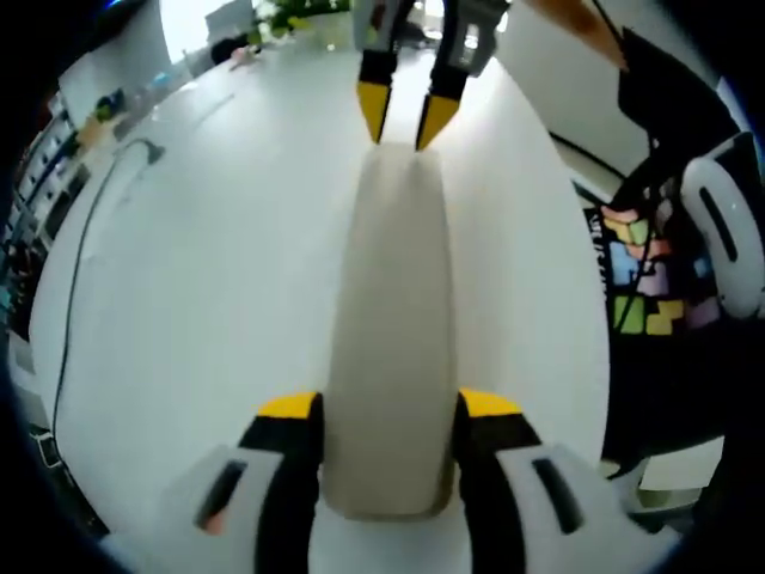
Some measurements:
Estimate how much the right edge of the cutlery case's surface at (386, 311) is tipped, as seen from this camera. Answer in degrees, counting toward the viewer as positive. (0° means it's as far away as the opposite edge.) -5
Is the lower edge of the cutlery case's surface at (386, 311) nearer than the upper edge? Yes
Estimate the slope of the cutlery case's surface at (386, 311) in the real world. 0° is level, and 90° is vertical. 3°
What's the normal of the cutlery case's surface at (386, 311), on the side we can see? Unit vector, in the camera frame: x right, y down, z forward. [0.07, -0.45, -0.89]
